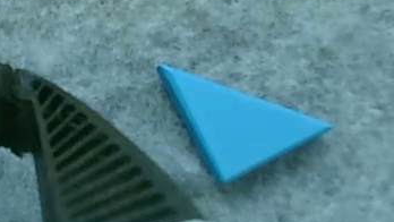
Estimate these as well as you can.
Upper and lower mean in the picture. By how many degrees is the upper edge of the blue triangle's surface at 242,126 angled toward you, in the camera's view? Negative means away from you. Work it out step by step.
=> Normal (right, down, forward): x=0.25, y=-0.07, z=-0.96
Result: -3
